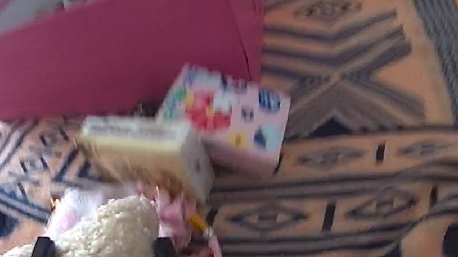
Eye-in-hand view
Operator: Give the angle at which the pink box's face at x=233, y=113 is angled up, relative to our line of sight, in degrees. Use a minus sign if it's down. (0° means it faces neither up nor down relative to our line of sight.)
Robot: 38
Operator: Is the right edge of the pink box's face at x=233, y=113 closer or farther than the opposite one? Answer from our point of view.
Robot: Farther
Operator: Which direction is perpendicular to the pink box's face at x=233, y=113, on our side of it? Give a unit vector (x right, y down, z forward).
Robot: [0.14, -0.58, -0.81]
